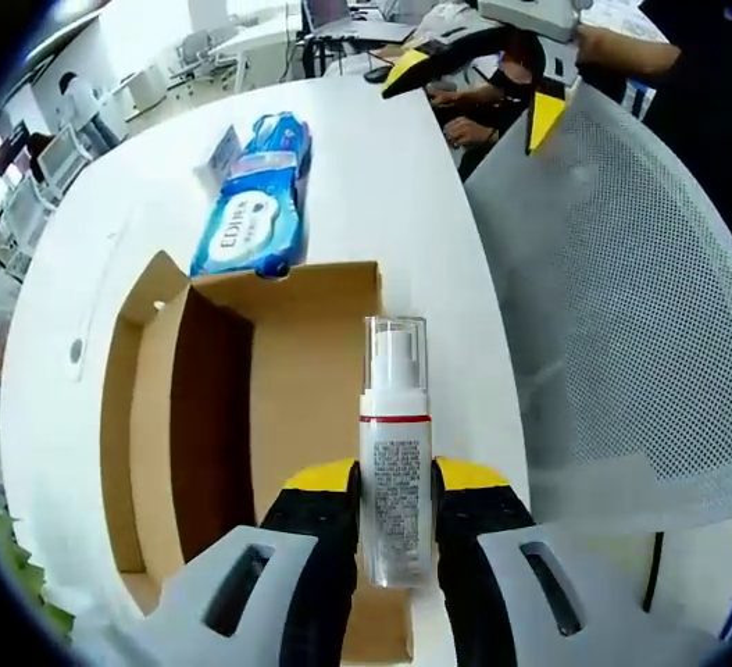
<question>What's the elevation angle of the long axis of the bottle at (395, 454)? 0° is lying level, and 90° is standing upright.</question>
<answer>4 deg</answer>
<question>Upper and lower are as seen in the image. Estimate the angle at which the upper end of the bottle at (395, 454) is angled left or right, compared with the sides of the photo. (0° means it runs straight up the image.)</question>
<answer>0 deg</answer>
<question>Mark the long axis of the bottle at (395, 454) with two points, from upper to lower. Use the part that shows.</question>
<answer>(395, 317) and (395, 587)</answer>
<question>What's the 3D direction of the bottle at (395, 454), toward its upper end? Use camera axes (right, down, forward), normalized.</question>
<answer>[0.03, -0.96, 0.29]</answer>
